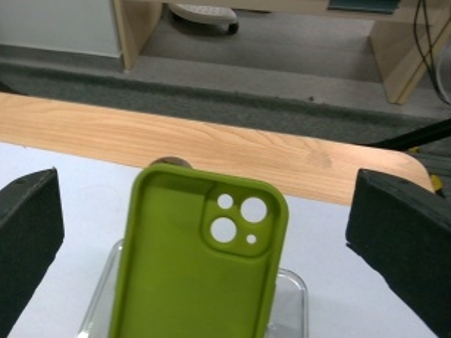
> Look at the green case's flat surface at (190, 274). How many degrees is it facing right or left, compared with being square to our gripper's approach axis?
6 degrees left.
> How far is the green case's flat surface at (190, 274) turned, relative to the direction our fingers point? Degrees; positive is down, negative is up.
-20
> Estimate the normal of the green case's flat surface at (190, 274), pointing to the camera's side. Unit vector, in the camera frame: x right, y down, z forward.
[0.07, -0.01, -1.00]
